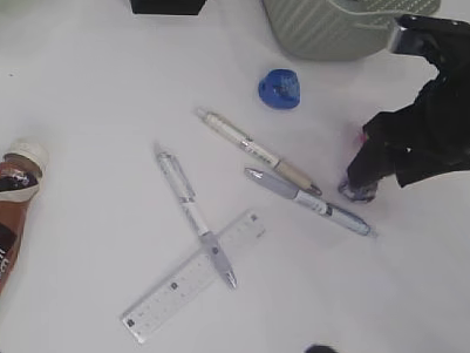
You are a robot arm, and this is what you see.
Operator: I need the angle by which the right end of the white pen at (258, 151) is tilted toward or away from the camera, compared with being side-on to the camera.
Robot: 10° away.
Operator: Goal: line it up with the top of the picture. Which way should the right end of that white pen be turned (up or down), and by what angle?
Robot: Turn it 34° up.
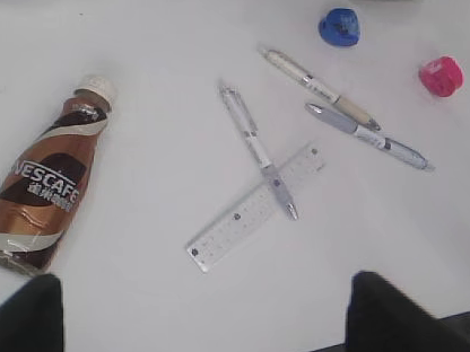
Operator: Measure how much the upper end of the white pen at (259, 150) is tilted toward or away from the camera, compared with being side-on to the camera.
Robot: 6° away.
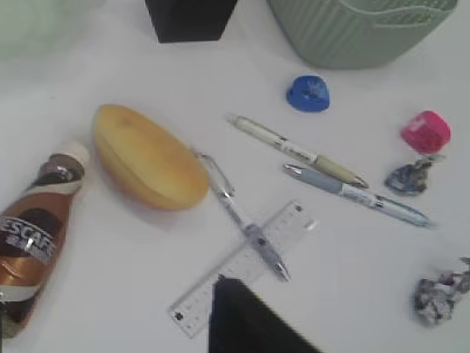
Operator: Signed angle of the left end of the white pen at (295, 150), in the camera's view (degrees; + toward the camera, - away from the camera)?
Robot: 6
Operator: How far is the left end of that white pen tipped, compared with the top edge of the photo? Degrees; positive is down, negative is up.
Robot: -26
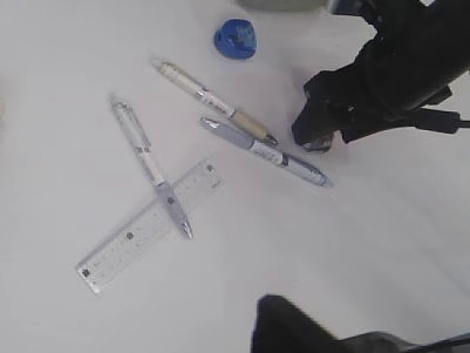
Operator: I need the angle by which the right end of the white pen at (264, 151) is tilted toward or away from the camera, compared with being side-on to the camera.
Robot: 22° away.
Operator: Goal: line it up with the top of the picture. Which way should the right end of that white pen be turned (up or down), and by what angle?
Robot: Turn it 26° up.
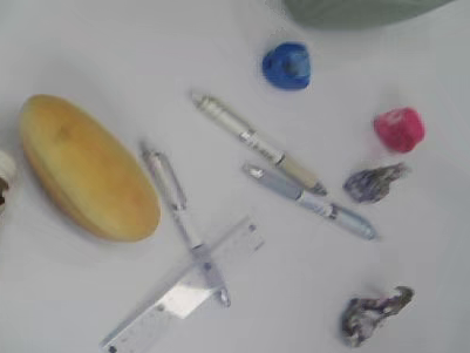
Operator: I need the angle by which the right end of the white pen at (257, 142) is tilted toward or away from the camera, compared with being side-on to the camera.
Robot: 17° away.
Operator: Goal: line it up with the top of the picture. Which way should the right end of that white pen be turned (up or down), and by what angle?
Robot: Turn it 37° up.
